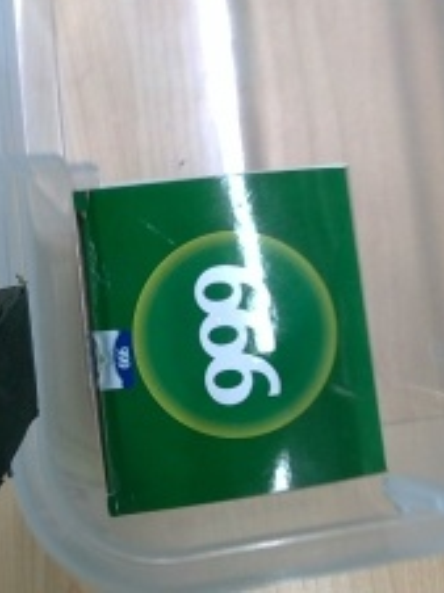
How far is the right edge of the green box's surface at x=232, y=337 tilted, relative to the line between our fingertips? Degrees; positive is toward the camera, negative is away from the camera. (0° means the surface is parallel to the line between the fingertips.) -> -6
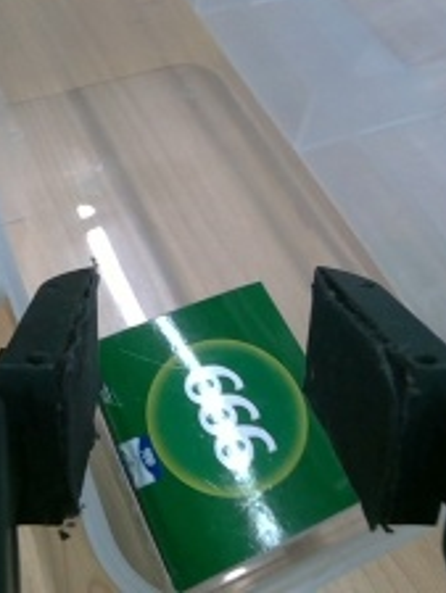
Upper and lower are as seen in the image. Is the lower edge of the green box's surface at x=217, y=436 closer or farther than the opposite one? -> Closer
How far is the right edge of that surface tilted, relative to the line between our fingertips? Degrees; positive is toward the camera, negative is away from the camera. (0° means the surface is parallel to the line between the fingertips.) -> -2
